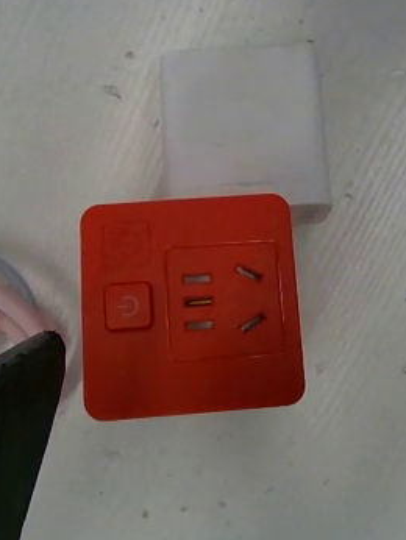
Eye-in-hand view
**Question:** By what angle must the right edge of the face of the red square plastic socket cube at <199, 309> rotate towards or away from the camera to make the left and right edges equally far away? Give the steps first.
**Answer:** Normal (right, down, forward): [-0.06, -0.14, -0.99]
Result: Turn it 4° away from the camera.

